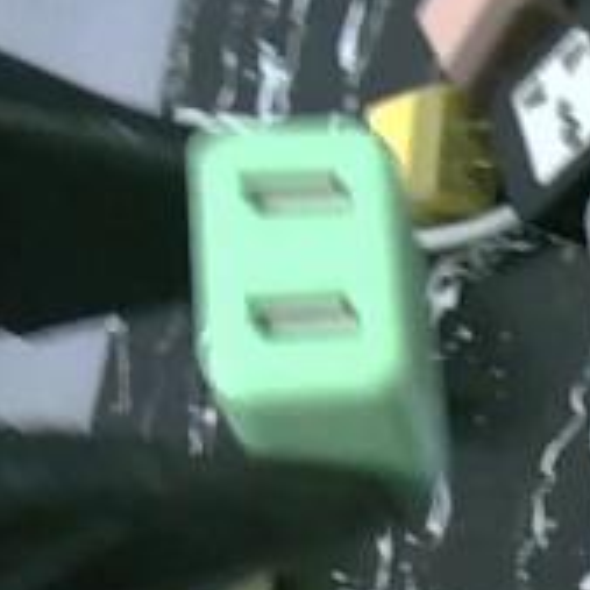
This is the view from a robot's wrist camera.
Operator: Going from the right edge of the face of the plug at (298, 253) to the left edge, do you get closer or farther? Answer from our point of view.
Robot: Farther.
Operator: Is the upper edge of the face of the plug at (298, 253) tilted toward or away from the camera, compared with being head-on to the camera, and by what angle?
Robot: Away from the camera by 30°.
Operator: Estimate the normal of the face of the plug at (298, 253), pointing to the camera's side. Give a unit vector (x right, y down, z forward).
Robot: x=-0.19, y=-0.47, z=-0.86
